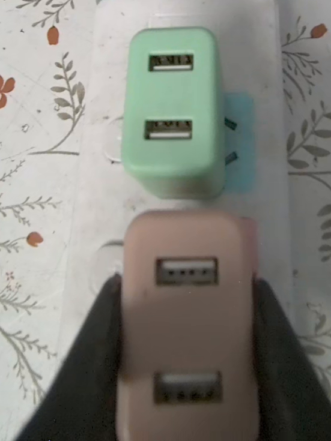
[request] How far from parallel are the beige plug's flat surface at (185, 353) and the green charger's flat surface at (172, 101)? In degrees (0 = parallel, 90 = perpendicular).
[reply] 6°
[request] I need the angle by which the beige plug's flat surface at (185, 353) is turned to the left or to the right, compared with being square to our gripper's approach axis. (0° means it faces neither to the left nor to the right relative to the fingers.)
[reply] left by 5°
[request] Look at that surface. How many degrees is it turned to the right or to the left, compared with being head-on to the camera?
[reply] left by 4°
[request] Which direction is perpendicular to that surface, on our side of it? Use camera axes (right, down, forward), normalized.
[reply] (-0.11, 0.06, -0.99)
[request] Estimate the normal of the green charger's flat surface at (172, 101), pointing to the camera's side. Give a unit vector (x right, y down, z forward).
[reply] (-0.15, -0.04, -0.99)
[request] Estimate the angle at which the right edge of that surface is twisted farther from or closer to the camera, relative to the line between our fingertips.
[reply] closer by 6°
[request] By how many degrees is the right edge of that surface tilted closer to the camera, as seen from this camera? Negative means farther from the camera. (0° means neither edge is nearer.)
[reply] 8
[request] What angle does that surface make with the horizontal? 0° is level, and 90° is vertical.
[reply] 1°
